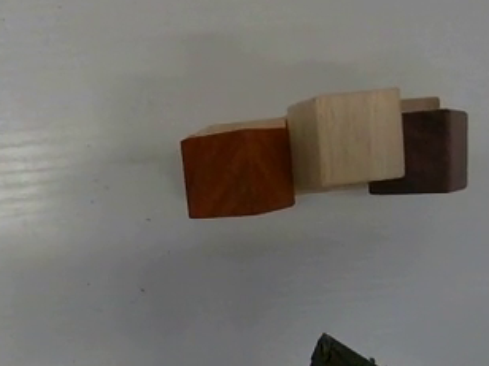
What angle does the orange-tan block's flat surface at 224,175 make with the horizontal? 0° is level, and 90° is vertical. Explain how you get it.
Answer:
Normal (right, down, forward): x=-0.47, y=0.08, z=-0.88
Up: x=0.25, y=-0.01, z=-0.97
Result: 43°.
